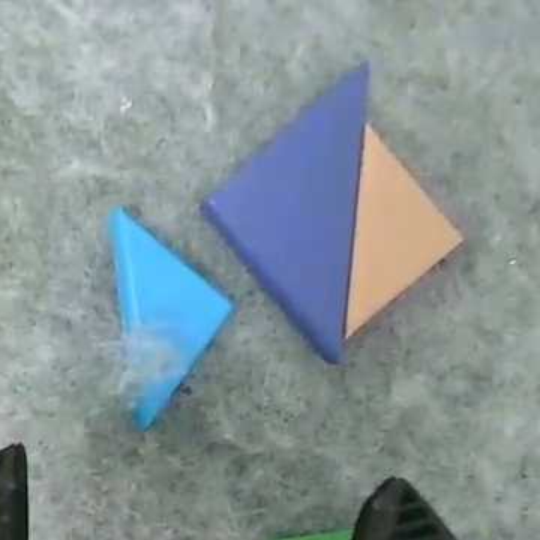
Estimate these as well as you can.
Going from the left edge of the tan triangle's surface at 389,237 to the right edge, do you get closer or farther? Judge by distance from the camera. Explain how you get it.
Normal (right, down, forward): [0.33, -0.08, -0.94]
Result: Farther
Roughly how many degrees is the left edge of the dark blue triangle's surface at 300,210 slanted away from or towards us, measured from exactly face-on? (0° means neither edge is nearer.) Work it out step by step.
Normal (right, down, forward): [0.33, -0.08, -0.94]
Result: 22 degrees towards us
